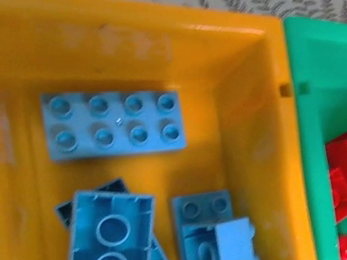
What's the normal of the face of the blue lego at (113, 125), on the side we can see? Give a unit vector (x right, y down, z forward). x=0.22, y=-0.17, z=-0.96
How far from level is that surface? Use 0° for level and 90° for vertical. 2 degrees
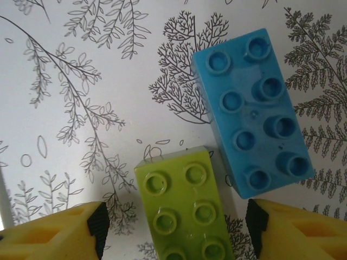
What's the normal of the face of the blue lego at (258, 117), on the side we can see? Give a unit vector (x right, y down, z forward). x=-0.08, y=0.04, z=-1.00
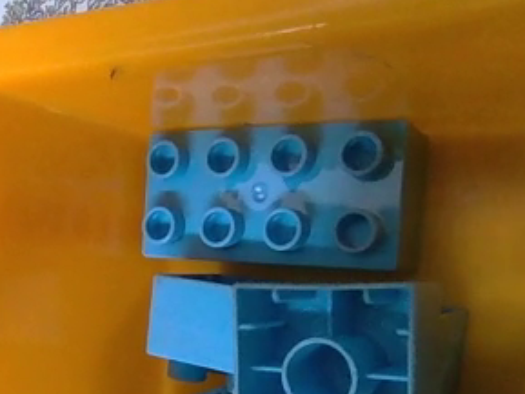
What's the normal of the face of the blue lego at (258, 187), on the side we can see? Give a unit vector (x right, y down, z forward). x=-0.38, y=-0.03, z=-0.93
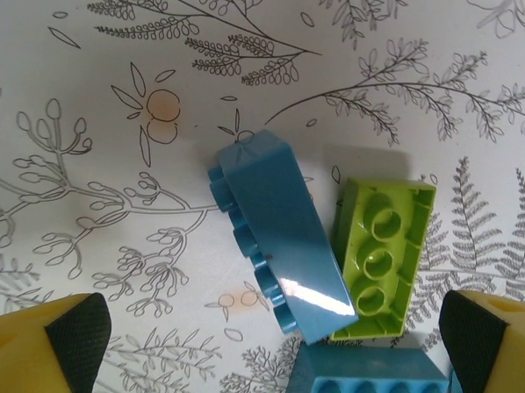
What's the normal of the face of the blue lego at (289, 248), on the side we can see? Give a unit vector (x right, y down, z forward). x=0.14, y=0.34, z=-0.93
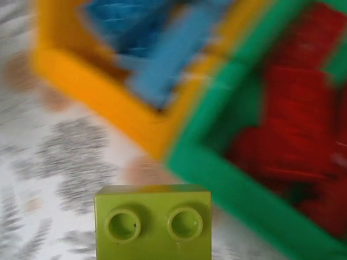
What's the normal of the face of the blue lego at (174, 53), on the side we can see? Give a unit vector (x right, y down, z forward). x=0.08, y=-0.28, z=-0.96
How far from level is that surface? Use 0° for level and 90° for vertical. 7 degrees
